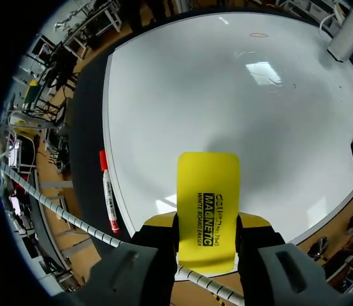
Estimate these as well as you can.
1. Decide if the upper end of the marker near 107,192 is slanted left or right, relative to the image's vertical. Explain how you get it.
Ends: upper 104,150; lower 117,232
Result: Left
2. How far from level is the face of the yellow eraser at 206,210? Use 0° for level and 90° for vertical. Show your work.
Normal (right, down, forward): [-0.21, -0.22, -0.95]
Up: [-0.28, -0.12, -0.95]
Result: 7 deg
